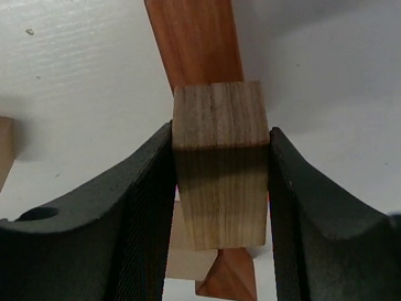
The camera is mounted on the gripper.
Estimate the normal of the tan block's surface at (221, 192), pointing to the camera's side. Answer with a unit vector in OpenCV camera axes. x=0.01, y=0.75, z=-0.66
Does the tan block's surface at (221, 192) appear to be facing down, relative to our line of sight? Yes.
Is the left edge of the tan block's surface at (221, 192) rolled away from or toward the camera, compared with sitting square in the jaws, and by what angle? 5° toward.
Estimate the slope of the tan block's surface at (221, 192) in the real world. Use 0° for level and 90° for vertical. 1°.
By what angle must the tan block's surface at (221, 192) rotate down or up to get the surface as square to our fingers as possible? Turn it 11° down.
